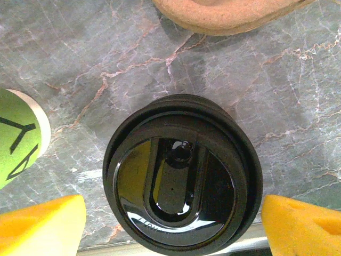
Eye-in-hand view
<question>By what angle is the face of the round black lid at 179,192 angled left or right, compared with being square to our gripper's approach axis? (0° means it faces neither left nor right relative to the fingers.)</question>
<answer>2 degrees left.</answer>
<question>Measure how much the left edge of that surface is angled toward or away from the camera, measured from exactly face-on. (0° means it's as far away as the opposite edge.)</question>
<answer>0 degrees.</answer>
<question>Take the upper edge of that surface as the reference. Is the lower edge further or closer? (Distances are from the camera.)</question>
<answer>Further.</answer>
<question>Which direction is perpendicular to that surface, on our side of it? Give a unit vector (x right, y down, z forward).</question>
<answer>[-0.05, 0.18, -0.98]</answer>
